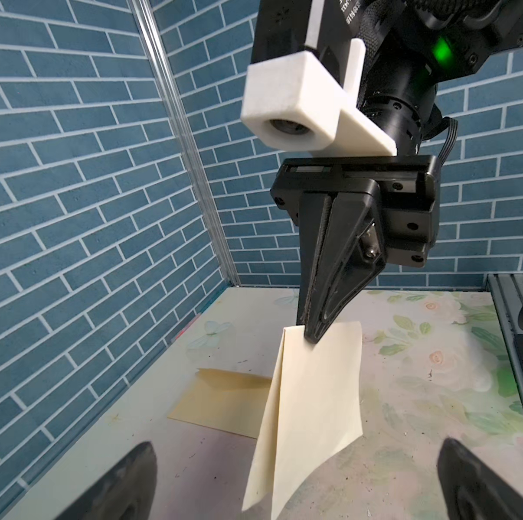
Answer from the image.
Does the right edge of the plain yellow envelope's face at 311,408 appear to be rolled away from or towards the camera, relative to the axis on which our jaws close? Away.
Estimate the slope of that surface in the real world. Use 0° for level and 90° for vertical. 89 deg.
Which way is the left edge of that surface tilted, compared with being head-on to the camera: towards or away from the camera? Towards.
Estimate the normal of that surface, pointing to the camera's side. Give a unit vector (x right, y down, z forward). x=0.72, y=0.06, z=-0.69
